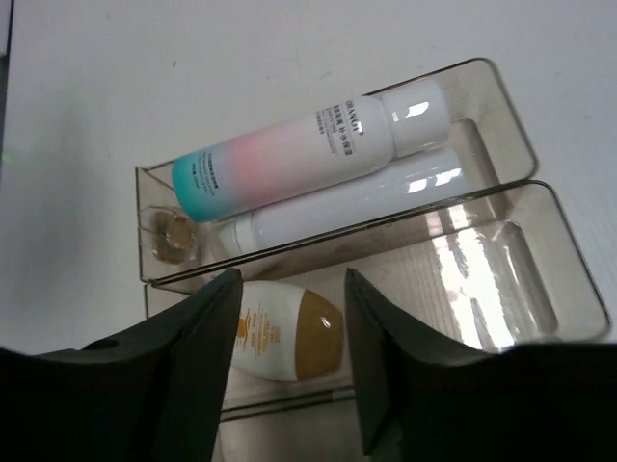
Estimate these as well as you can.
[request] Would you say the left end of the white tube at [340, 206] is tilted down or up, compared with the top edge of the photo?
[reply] Down.
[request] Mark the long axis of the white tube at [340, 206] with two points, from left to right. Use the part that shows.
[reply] [221, 243] and [466, 167]
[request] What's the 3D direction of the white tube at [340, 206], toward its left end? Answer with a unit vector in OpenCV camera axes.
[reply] (-0.94, 0.28, 0.19)
